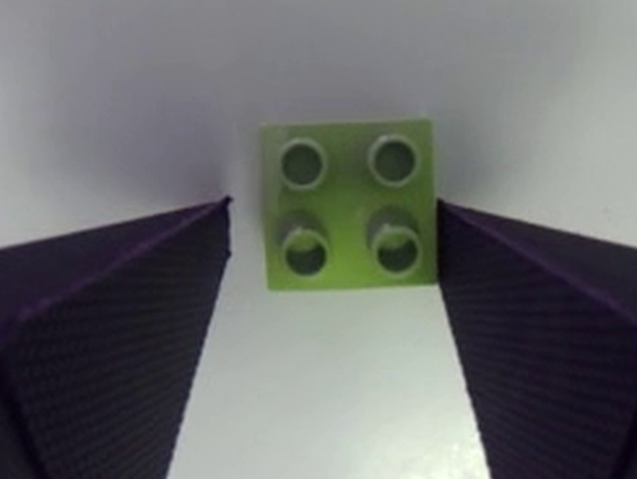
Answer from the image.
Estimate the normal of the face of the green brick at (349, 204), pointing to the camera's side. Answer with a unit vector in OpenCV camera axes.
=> (-0.06, 0.24, -0.97)
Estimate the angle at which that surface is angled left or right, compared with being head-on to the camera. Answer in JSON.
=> {"direction": "none", "degrees": 0}
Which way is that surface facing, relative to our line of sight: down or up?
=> down
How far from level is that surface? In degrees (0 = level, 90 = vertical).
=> 3 degrees
